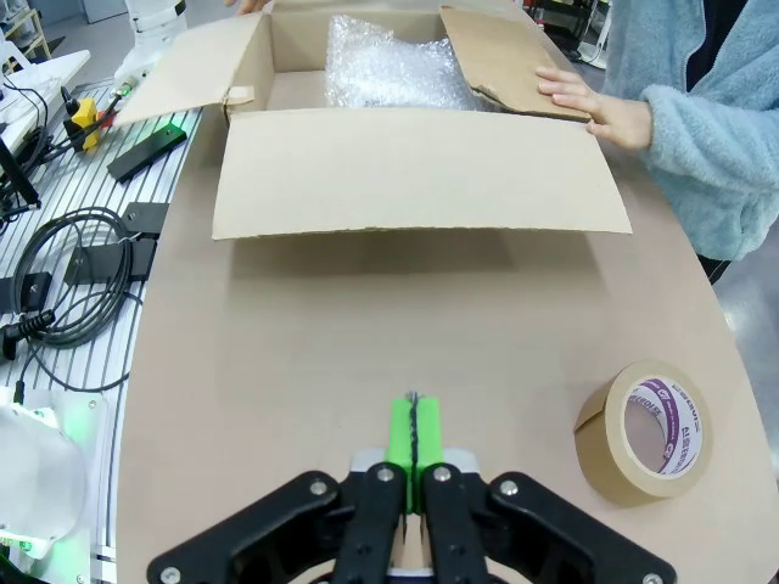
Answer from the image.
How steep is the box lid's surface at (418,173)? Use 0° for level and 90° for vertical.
9°
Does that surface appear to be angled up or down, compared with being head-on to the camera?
up
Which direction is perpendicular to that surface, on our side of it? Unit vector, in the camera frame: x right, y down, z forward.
x=0.07, y=-0.41, z=-0.91
